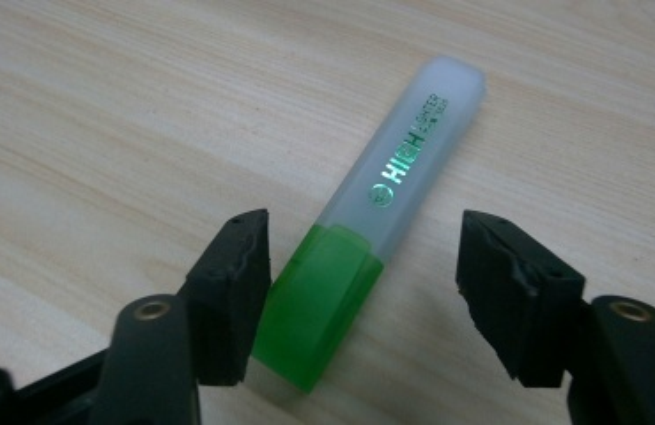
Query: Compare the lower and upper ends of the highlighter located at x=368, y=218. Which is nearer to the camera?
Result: Lower.
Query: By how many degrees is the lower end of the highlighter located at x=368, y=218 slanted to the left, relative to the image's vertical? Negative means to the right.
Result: 32
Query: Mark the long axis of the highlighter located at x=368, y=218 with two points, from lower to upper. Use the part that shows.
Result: x=273, y=369 and x=465, y=63
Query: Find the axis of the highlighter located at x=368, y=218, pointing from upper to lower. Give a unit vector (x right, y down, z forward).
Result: [-0.53, 0.79, -0.31]
